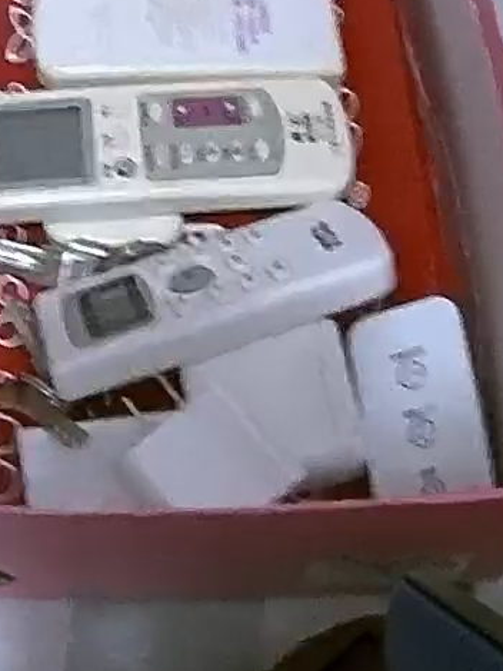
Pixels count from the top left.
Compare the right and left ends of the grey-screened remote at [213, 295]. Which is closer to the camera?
left
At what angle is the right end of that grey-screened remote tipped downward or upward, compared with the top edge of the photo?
20° up
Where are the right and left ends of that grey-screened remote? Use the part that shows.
[385, 231] and [40, 358]
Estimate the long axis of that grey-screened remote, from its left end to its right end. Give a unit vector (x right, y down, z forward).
x=0.92, y=-0.34, z=0.17
